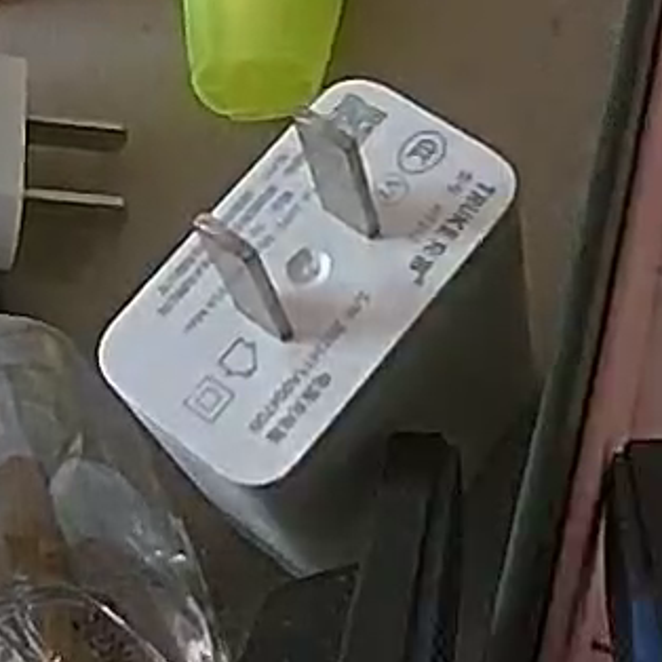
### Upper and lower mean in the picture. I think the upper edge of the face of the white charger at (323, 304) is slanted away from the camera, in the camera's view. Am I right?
yep

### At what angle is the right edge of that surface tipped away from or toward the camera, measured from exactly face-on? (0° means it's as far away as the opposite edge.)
12° toward

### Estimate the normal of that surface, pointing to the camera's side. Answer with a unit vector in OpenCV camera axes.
[-0.18, -0.43, -0.88]

